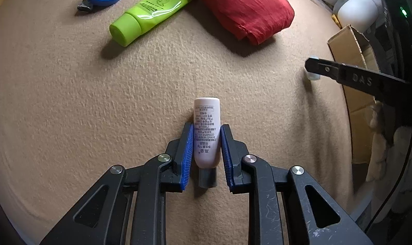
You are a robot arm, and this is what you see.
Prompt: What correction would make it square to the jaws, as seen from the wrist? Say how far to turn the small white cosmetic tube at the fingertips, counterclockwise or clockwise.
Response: Turn it counterclockwise by 1°

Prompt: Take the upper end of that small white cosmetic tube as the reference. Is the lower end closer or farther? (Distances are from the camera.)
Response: Farther

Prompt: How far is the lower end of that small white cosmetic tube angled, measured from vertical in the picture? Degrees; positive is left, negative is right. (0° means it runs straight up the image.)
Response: 1

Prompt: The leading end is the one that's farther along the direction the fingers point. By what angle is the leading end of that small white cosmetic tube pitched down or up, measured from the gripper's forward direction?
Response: Up by 67°

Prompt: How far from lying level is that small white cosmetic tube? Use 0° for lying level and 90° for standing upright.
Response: 12°

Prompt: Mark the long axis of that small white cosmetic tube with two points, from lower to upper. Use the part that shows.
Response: (x=206, y=189) and (x=208, y=97)

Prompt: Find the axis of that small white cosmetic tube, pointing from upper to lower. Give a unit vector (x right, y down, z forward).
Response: x=-0.02, y=1.00, z=0.09

